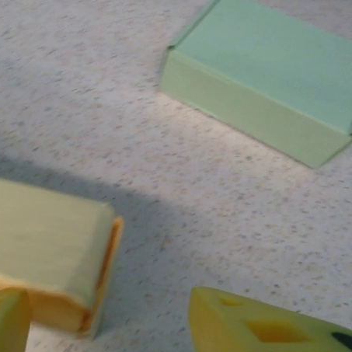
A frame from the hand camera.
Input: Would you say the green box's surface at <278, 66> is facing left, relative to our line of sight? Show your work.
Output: Normal (right, down, forward): [0.21, -0.48, -0.85]
Result: no
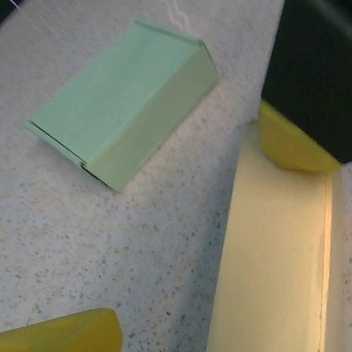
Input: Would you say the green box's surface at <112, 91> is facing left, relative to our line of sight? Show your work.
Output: Normal (right, down, forward): [-0.45, -0.50, -0.74]
Result: yes
